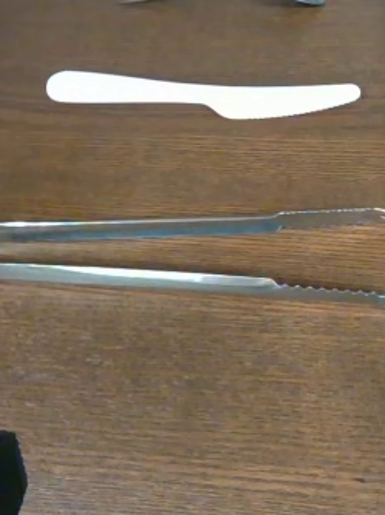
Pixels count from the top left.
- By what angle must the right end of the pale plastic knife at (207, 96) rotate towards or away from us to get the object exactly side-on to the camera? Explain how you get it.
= Ends: right (358, 108); left (46, 84)
Axis, left to right (right, down, forward): x=0.94, y=0.13, z=-0.33
Result: turn it away from us by 21 deg
